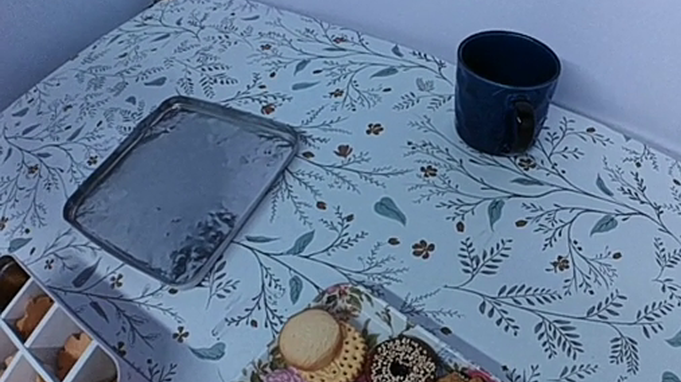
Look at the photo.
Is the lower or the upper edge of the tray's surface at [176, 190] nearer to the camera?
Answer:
Lower.
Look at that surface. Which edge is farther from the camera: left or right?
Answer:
Left.
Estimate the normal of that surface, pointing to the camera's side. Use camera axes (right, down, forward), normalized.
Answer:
[-0.09, -0.66, -0.75]
